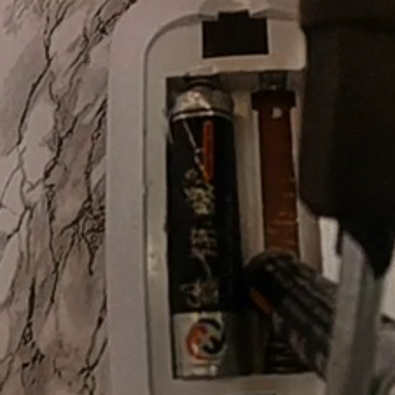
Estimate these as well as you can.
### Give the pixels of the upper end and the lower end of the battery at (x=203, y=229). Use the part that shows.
(x=198, y=81) and (x=211, y=378)

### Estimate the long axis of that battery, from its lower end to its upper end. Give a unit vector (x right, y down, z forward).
x=-0.04, y=-0.96, z=0.27

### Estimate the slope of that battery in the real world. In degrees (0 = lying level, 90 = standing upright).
9°

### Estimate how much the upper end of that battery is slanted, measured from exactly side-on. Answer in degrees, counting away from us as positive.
13

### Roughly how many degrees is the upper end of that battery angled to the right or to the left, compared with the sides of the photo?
3° left

